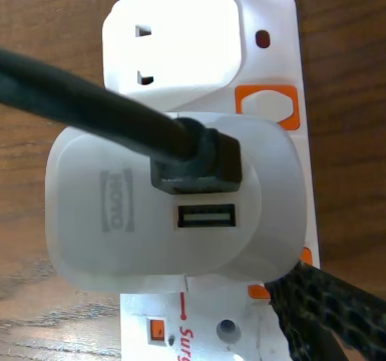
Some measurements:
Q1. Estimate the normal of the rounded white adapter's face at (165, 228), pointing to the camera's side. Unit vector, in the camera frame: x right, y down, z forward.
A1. [0.01, -0.06, -1.00]

